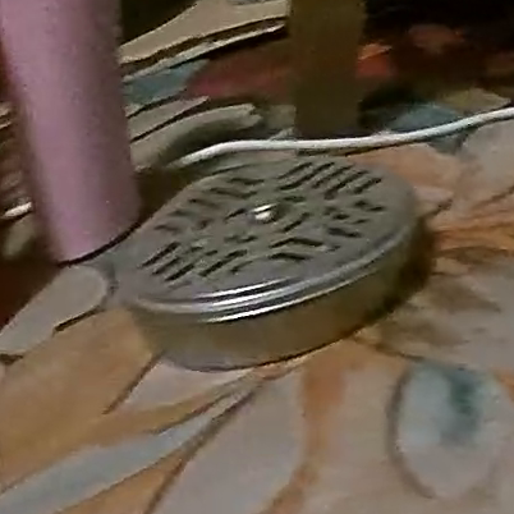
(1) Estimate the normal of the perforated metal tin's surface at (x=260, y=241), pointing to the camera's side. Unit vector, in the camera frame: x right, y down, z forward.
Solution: x=-0.17, y=-0.85, z=-0.49
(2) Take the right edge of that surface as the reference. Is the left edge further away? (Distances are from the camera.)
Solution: Yes.
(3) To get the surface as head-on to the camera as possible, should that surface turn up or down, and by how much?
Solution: Turn it down by 61°.
